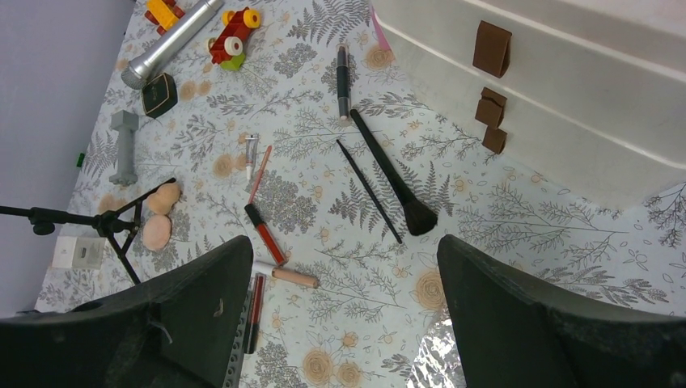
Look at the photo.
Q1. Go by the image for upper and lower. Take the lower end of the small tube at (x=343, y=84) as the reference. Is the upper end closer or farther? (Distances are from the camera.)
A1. farther

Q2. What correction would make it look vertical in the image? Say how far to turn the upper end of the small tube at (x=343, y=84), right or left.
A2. turn it right by 3°

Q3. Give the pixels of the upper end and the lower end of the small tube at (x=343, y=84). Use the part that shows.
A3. (x=341, y=44) and (x=345, y=123)

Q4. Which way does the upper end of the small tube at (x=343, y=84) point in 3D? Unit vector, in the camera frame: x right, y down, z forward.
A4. [-0.04, -0.97, 0.25]

